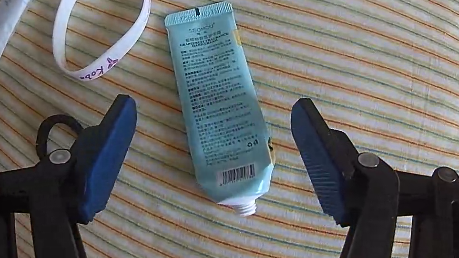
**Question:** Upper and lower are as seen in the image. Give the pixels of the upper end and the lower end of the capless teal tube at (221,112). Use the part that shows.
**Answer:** (199,6) and (244,216)

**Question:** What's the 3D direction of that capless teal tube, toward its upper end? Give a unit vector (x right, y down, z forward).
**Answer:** x=-0.21, y=-0.96, z=0.21

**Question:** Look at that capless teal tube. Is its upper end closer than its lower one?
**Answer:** no

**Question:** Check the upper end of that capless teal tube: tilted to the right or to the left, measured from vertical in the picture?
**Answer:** left

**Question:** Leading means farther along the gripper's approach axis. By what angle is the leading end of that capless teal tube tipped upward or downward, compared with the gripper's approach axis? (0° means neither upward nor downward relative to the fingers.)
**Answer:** up by 41°

